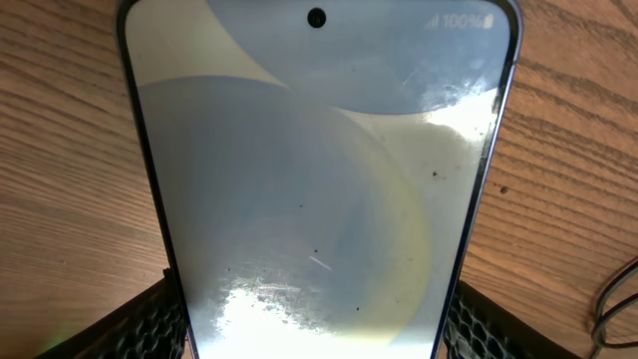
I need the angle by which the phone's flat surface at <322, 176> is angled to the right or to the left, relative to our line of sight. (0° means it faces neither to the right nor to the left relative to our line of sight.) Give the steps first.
Normal (right, down, forward): (-0.02, 0.43, -0.90)
Result: 1 deg to the left
